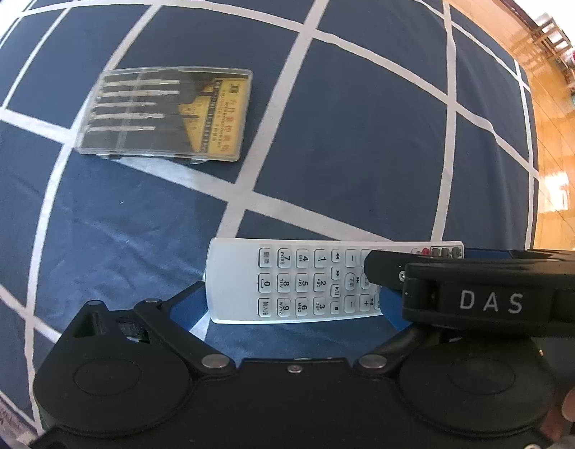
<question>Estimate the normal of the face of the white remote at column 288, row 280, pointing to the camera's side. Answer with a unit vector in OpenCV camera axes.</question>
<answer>[0.13, -0.05, -0.99]</answer>
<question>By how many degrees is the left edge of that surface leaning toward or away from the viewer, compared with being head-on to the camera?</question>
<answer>Toward by 8 degrees</answer>
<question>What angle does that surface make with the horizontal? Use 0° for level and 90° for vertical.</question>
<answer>2 degrees</answer>
